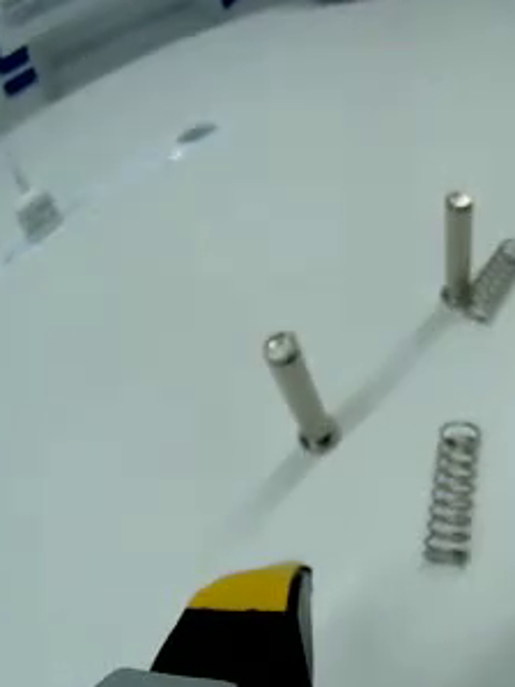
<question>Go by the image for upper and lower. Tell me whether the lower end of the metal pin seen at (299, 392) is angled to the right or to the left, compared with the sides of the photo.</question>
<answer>right</answer>
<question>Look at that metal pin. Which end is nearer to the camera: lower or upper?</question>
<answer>upper</answer>
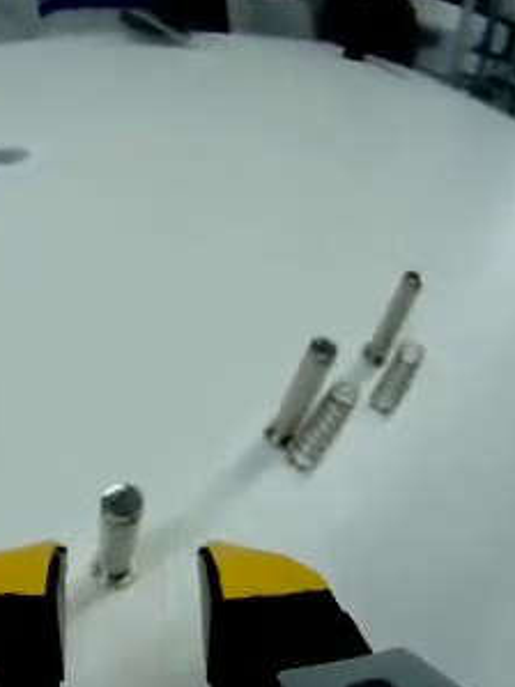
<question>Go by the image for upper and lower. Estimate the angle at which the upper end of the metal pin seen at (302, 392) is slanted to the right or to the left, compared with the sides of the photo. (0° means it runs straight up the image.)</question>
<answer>right by 26°</answer>
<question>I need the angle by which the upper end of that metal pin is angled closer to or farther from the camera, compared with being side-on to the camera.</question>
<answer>closer by 46°</answer>
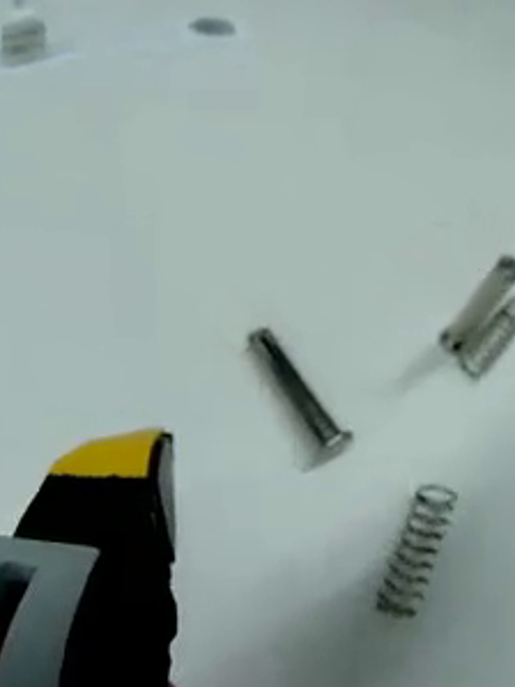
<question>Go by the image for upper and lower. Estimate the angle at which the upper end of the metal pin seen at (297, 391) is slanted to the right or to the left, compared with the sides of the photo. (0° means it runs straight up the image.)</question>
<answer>left by 35°</answer>
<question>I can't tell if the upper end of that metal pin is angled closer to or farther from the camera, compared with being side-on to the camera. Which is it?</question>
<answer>farther</answer>
